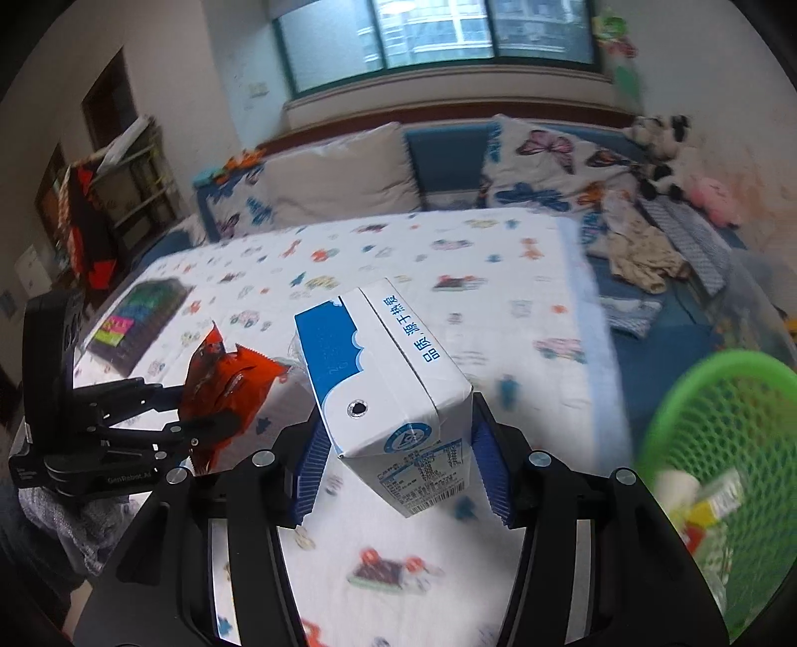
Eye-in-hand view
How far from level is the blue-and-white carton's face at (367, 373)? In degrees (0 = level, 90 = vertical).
3 deg
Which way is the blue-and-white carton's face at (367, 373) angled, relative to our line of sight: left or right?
left
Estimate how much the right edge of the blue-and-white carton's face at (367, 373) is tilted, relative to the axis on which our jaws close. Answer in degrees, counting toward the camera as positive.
9
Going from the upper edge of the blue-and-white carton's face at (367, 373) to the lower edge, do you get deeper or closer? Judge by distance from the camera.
closer
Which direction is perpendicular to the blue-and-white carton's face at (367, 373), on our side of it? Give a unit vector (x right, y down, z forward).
[-0.16, -0.69, -0.71]
